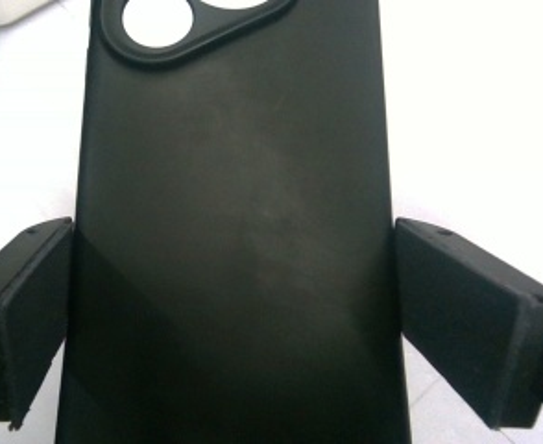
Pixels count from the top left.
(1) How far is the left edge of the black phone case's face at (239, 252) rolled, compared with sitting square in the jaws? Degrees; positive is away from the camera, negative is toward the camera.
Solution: 1
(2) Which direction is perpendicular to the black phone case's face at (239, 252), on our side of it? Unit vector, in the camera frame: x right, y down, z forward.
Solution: [0.18, -0.15, -0.97]
